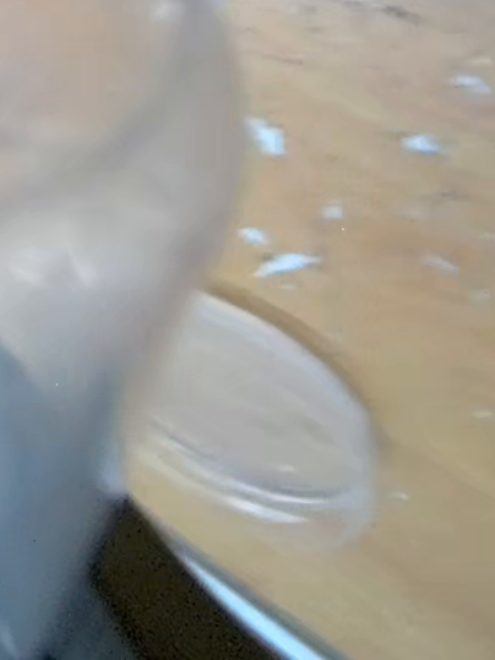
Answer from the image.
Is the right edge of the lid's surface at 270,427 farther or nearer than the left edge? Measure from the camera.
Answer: nearer
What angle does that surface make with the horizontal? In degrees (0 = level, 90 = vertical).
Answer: 0 degrees
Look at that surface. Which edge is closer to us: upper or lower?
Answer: the upper edge
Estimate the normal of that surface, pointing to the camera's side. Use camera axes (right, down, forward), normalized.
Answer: [-0.27, 0.76, -0.59]
